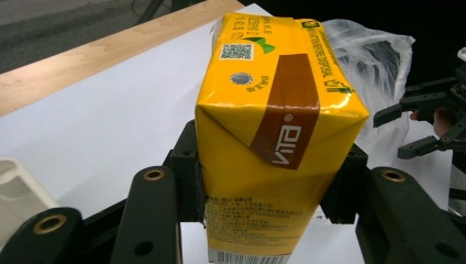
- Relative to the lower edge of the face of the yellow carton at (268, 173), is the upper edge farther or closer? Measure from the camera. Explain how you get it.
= Normal (right, down, forward): (-0.05, 0.59, -0.80)
Result: closer
